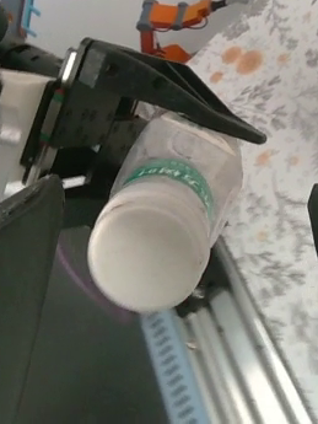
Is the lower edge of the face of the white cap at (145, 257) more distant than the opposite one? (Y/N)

Y

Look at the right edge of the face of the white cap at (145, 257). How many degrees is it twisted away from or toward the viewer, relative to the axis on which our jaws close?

Away from the viewer by 1°.

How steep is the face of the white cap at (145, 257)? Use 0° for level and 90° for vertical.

54°.

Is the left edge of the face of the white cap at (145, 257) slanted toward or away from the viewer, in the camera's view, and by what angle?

Away from the viewer by 4°.

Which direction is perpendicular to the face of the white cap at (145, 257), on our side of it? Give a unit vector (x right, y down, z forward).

x=-0.05, y=0.23, z=-0.97

